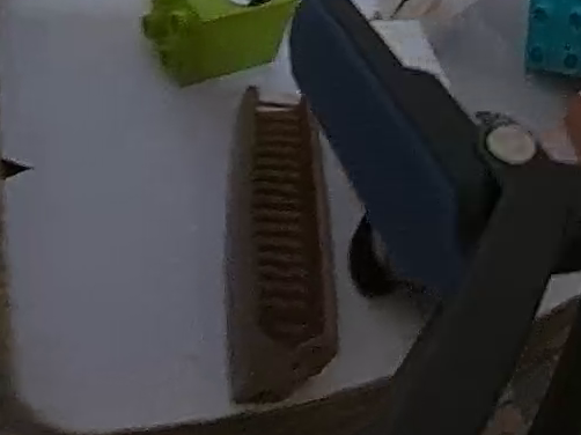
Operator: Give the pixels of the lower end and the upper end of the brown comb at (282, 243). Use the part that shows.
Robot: (281, 400) and (272, 84)
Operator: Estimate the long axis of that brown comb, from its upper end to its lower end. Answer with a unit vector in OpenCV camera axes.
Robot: x=0.08, y=0.82, z=-0.57
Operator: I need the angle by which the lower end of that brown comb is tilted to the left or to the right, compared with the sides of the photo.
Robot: Right by 2 deg.
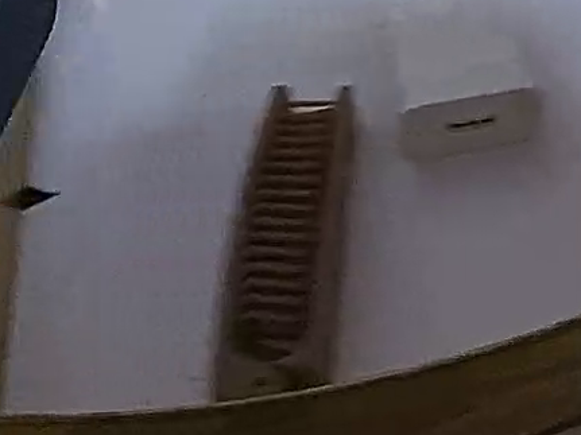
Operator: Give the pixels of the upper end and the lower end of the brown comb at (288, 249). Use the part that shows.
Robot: (307, 84) and (268, 410)
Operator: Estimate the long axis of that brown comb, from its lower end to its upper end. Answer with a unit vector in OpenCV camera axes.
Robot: x=0.09, y=-0.79, z=0.61
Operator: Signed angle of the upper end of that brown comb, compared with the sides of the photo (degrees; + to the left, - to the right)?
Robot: -7
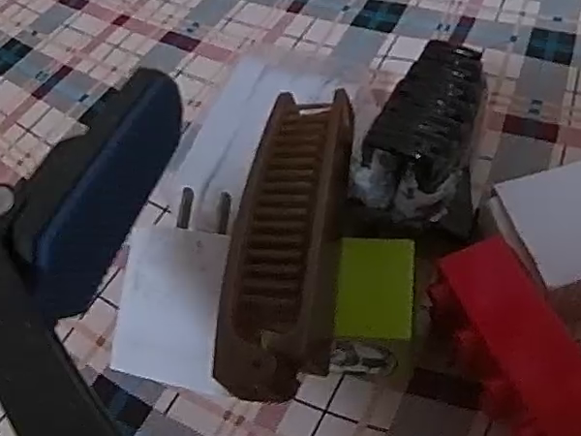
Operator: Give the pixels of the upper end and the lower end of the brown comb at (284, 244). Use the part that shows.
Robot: (319, 82) and (254, 402)
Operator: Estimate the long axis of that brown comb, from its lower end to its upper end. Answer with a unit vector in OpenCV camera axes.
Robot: x=0.18, y=-0.82, z=0.55
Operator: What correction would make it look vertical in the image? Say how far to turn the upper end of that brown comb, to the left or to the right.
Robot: Turn it left by 11 deg.
